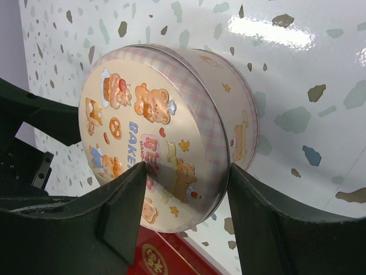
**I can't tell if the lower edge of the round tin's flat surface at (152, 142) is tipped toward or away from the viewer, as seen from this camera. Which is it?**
away

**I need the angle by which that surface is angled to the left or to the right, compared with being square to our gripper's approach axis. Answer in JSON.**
{"direction": "left", "degrees": 39}

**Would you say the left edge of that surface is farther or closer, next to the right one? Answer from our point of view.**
farther

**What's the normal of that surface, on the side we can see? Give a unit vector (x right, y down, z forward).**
[-0.59, 0.28, -0.76]

